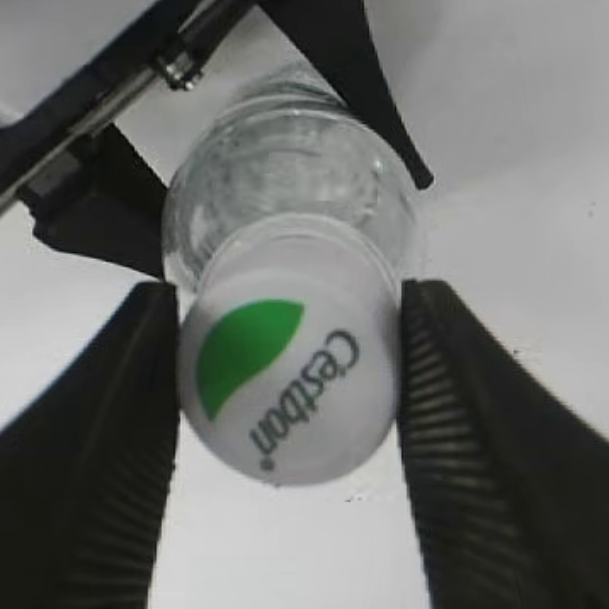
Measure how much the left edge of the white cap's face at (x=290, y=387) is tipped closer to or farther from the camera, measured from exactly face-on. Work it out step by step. Normal (right, down, forward): [-0.12, 0.29, -0.95]
Result: Farther from the camera by 9 degrees
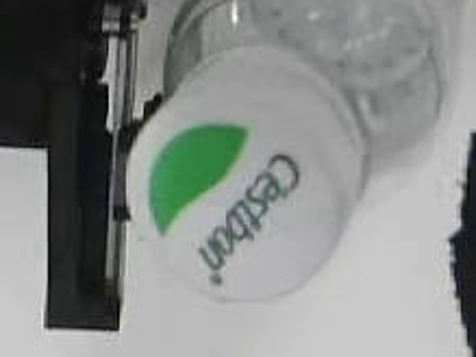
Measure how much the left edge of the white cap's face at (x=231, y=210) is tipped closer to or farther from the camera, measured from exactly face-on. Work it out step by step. Normal (right, down, forward): [-0.20, 0.32, -0.93]
Result: Farther from the camera by 13 degrees
